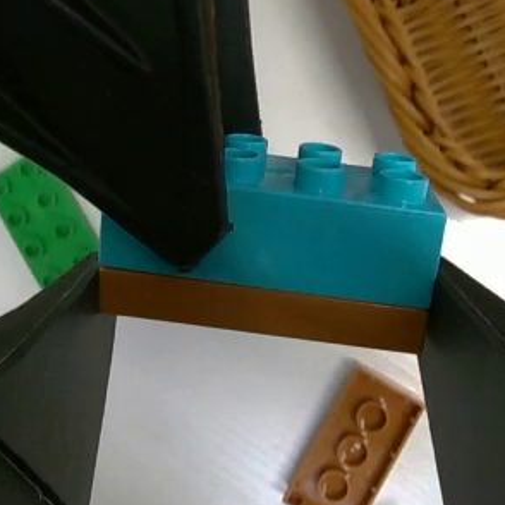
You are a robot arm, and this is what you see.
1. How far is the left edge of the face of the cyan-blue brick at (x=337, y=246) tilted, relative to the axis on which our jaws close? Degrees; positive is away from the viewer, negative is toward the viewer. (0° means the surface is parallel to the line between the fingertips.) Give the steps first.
Normal (right, down, forward): [-0.08, 0.40, -0.91]
Line between the fingertips: [1.00, 0.00, -0.03]
Result: 3
